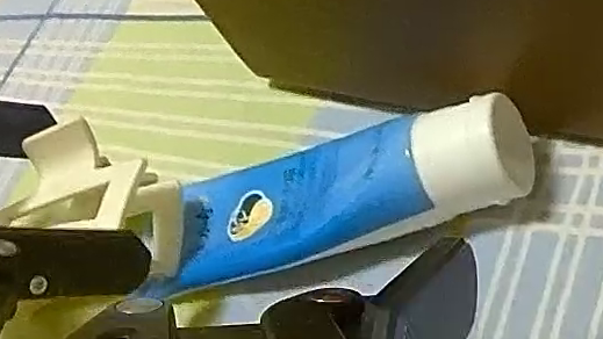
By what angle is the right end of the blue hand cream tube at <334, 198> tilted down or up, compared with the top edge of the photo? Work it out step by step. Ends: right <529, 138>; left <141, 256>
Result: 17° up
